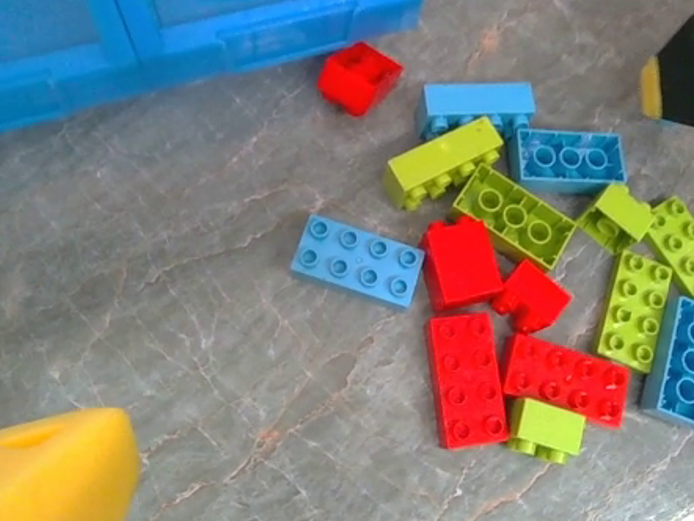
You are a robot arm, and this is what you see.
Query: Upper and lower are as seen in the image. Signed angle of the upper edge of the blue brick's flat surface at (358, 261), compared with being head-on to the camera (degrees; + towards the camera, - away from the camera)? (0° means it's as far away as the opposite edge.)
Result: -14
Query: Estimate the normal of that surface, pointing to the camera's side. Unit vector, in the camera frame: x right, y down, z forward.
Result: [0.04, -0.25, -0.97]
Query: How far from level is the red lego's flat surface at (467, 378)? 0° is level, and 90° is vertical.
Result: 1 degree
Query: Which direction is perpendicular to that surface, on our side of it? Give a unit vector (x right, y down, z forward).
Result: [0.04, -0.26, -0.97]
